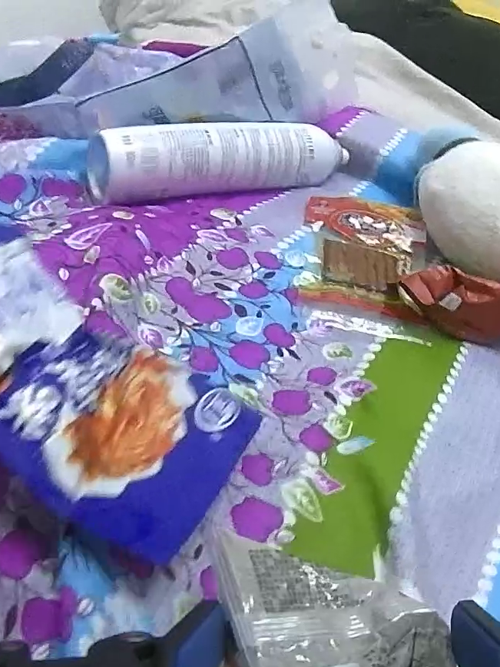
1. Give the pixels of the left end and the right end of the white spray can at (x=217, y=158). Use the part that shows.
(x=87, y=170) and (x=347, y=156)
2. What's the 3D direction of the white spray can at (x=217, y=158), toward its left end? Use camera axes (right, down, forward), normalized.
(-0.84, 0.20, -0.51)
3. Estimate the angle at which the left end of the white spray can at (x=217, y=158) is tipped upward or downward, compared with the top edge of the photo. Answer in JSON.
{"direction": "down", "degrees": 3}
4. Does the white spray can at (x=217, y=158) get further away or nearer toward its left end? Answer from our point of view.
nearer
